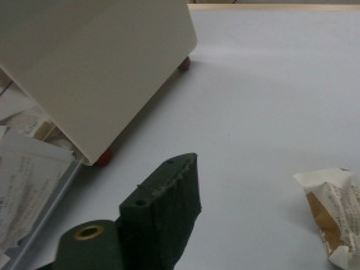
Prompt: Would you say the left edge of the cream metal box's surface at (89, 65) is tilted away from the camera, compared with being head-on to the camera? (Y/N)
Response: N

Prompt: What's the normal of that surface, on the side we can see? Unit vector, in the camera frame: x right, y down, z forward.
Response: (0.82, 0.16, -0.54)

